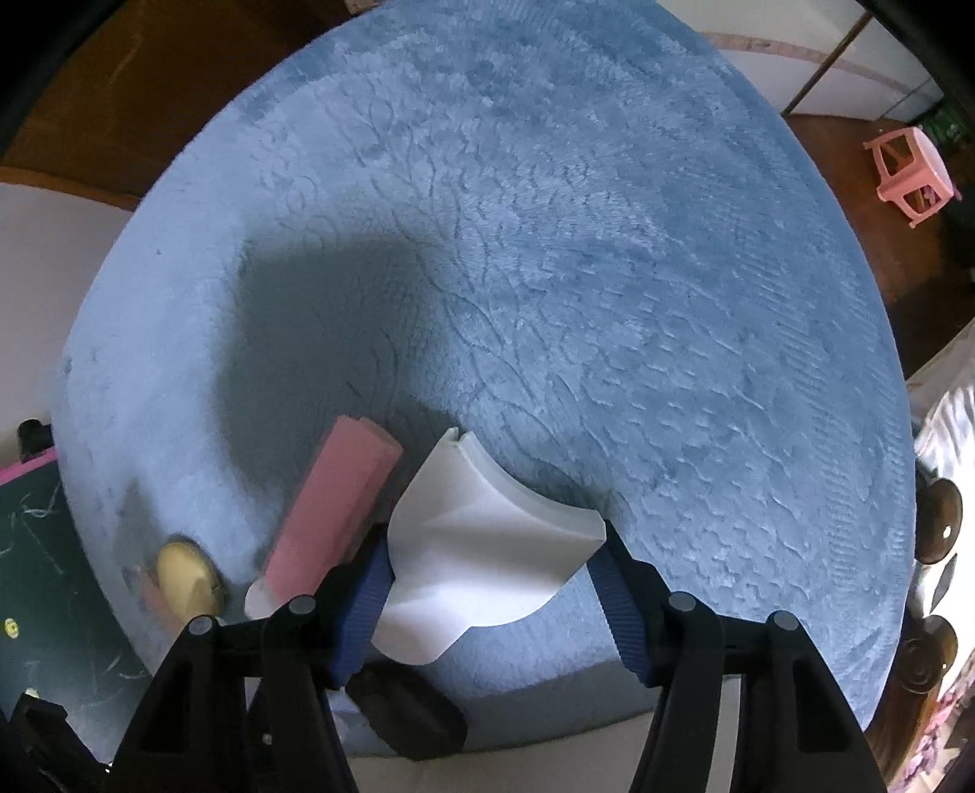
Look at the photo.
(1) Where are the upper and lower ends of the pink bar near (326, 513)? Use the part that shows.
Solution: (377, 426) and (280, 601)
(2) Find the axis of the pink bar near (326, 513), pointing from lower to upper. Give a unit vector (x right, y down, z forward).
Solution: (0.58, -0.82, -0.05)
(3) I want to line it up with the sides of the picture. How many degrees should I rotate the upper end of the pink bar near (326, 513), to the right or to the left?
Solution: turn it left by 29 degrees
